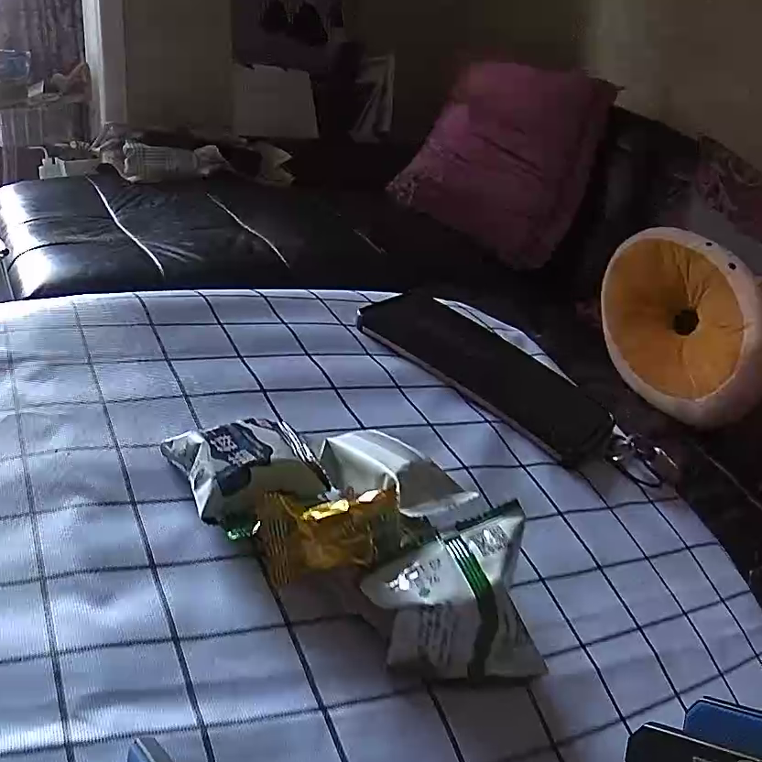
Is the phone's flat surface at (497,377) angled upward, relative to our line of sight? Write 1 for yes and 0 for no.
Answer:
1
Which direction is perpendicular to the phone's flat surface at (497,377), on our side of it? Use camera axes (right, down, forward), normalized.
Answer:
[0.19, -0.82, -0.54]
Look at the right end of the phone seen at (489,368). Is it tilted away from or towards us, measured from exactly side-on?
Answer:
Towards us.
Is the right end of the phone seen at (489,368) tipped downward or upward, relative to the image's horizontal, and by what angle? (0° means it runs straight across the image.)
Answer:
33° downward.
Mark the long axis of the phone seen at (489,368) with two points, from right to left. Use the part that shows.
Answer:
(605,451) and (366,295)
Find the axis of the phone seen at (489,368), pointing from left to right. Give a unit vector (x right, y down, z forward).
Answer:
[0.76, 0.47, -0.45]
